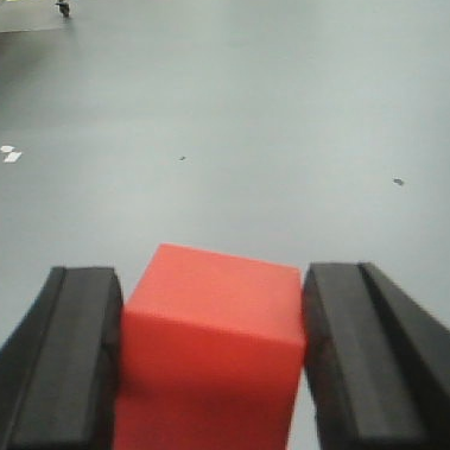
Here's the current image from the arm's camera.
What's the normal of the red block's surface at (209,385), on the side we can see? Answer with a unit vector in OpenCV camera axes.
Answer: (-0.05, 0.39, -0.92)
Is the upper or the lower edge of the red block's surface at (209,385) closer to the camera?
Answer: Upper
